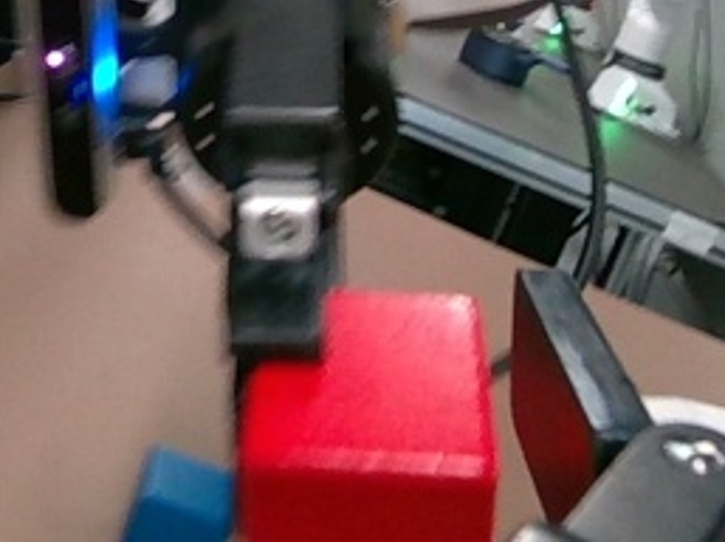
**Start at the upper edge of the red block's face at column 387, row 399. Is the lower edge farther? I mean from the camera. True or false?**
false

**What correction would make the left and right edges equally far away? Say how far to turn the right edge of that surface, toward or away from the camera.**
0 deg

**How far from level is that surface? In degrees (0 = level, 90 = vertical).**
29 deg

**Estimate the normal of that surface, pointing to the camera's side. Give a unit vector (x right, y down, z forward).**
(-0.02, -0.75, -0.66)

